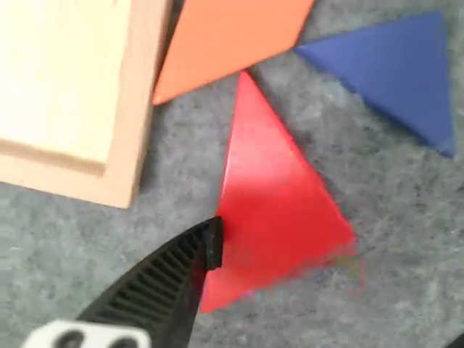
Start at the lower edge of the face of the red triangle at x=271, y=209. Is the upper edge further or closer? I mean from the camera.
Closer

